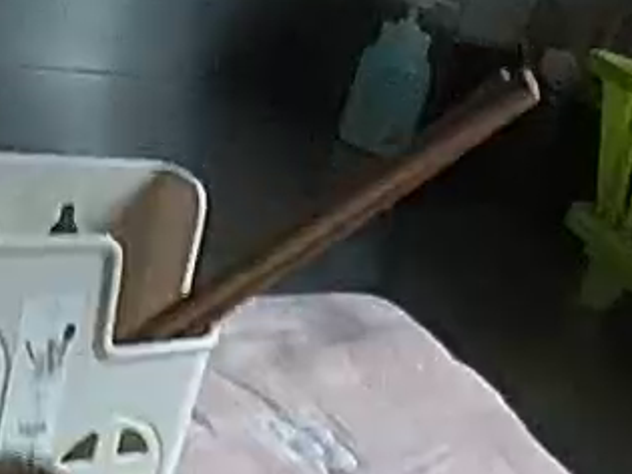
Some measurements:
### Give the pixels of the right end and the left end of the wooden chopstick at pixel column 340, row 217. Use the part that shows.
column 538, row 81 and column 141, row 354

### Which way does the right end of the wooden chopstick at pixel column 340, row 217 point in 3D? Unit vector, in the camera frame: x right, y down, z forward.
x=0.78, y=-0.54, z=-0.31

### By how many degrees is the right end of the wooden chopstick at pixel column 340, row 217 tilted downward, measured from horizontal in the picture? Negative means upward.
-34

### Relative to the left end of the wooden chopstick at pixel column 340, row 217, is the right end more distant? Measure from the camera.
No

